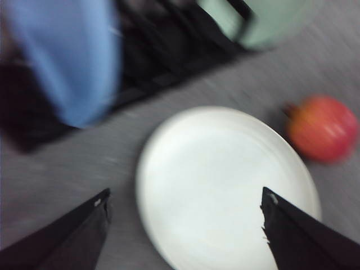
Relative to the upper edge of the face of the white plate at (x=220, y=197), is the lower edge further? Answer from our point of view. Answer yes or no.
No.

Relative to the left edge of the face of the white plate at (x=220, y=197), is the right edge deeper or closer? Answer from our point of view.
Deeper.

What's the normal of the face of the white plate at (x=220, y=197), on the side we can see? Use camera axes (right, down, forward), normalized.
(0.15, -0.39, -0.91)

